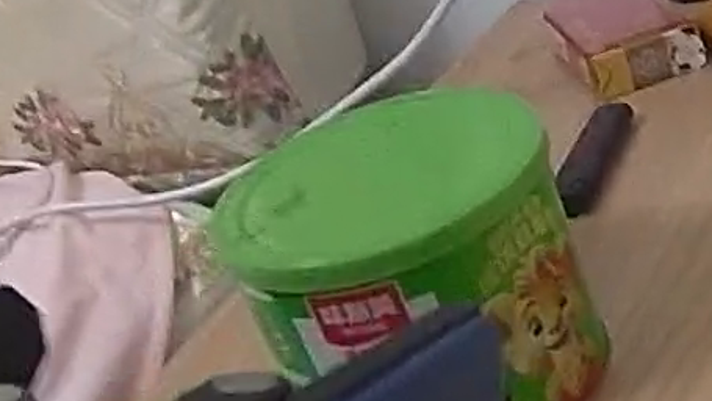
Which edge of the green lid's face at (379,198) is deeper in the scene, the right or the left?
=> Left.
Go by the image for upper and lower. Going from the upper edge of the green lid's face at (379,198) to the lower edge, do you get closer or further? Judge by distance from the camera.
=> Closer.
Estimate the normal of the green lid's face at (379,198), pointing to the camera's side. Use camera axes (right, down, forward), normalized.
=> (-0.33, -0.84, -0.44)
